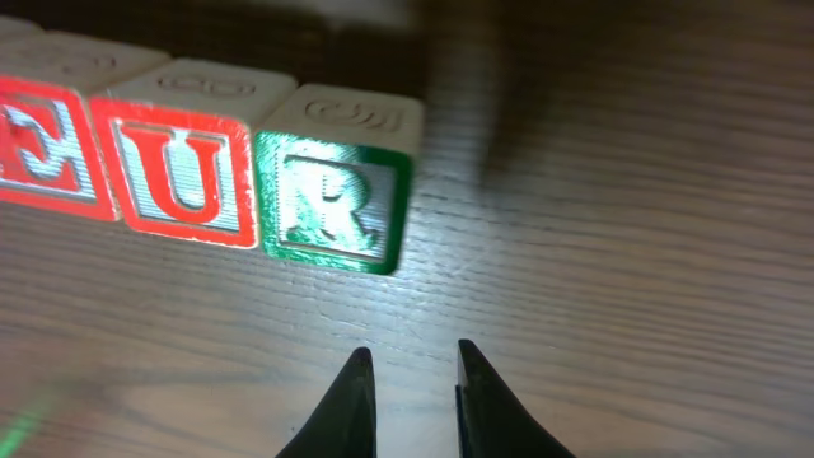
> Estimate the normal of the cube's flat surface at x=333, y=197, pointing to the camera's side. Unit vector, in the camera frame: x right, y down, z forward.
[-0.09, 0.55, -0.83]
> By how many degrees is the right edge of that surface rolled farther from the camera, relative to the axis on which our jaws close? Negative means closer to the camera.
-5
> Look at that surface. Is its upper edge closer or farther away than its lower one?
Closer
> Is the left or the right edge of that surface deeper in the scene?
The left edge
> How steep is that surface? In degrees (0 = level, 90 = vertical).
1°
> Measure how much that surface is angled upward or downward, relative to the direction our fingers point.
Downward by 9°
